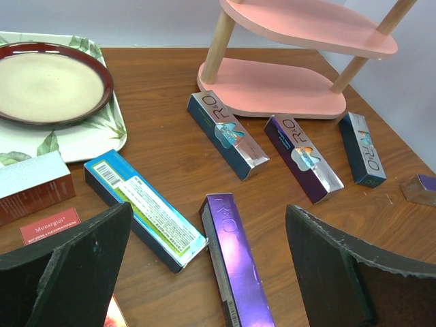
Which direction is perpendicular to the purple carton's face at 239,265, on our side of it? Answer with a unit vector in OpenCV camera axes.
x=0.27, y=-0.58, z=-0.77
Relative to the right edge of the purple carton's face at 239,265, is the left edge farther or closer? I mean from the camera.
Closer.
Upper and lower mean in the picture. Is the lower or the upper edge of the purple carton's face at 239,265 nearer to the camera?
The lower edge.
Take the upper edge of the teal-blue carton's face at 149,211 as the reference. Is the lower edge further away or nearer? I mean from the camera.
Nearer.
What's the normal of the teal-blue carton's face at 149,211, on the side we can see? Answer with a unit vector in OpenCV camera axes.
x=0.29, y=-0.58, z=-0.76
